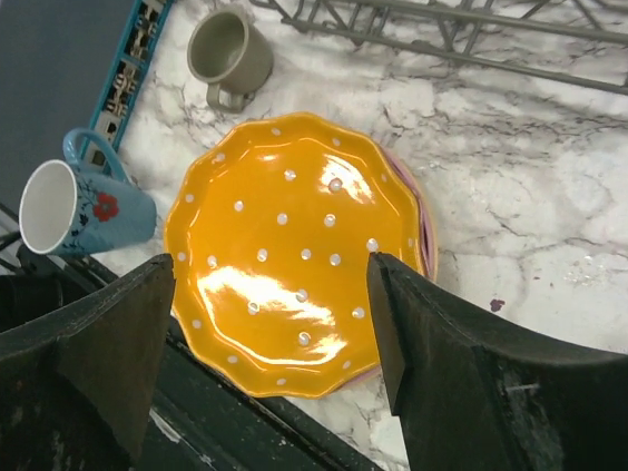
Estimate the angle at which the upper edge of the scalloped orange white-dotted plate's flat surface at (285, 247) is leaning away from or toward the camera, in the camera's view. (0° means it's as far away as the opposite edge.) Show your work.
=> Normal (right, down, forward): x=-0.35, y=-0.05, z=-0.94
Result: away from the camera by 1 degree
